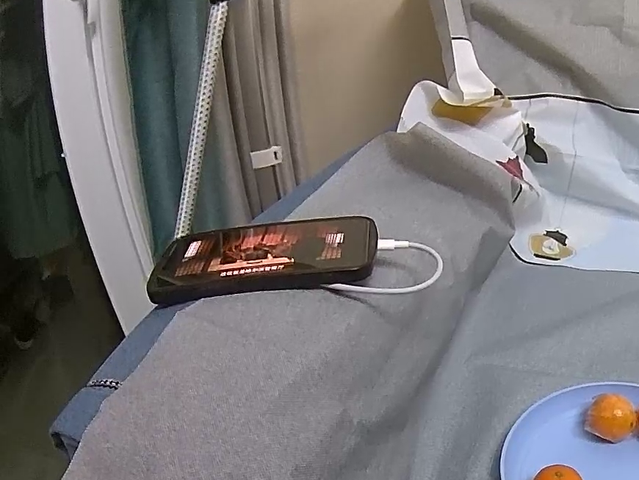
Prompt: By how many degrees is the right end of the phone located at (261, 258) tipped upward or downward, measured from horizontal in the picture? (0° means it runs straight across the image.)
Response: up by 8 degrees

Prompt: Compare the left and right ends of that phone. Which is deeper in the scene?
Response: left

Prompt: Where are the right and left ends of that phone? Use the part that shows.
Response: (379, 246) and (146, 278)

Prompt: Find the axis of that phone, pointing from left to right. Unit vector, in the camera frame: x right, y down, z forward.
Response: x=0.99, y=-0.06, z=-0.08

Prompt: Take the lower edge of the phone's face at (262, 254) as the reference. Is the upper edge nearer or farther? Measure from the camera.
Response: farther

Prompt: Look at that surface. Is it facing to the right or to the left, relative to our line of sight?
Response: left

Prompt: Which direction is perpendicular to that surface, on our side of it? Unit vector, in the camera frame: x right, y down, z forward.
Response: x=-0.09, y=-0.87, z=-0.48

